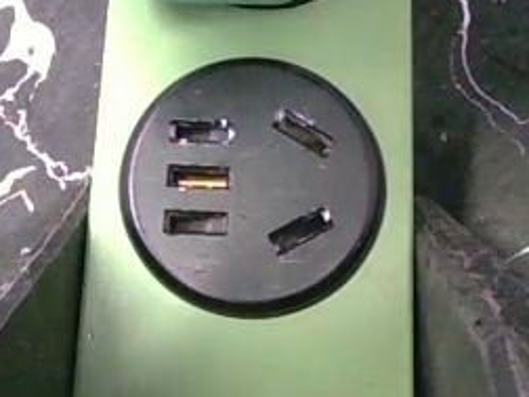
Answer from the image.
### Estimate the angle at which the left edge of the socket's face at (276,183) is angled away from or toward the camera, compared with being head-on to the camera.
0°.

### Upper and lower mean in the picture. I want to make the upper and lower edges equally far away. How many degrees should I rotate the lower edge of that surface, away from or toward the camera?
Turn it 10° away from the camera.

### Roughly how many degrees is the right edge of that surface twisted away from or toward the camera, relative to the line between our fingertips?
1° toward.

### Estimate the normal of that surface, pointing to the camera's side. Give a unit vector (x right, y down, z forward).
x=-0.01, y=-0.15, z=-0.99

